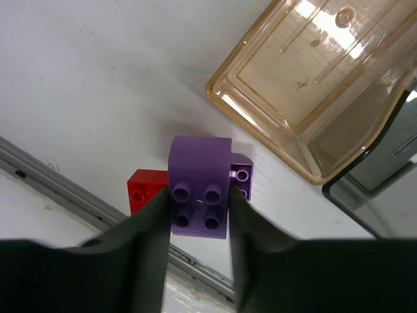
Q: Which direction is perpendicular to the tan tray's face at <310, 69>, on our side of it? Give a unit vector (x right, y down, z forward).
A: [-0.13, 0.39, -0.91]
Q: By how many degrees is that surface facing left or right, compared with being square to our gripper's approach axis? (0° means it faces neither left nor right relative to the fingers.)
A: left by 8 degrees
